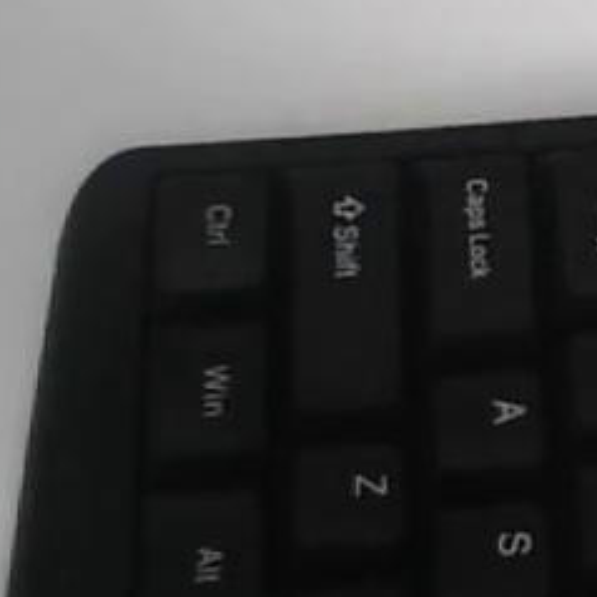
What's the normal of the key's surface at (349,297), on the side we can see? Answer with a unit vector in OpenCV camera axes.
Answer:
x=-0.24, y=-0.40, z=-0.89
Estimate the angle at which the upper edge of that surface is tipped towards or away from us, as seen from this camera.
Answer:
24° away from us
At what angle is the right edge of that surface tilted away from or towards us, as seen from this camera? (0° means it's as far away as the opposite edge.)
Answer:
13° towards us
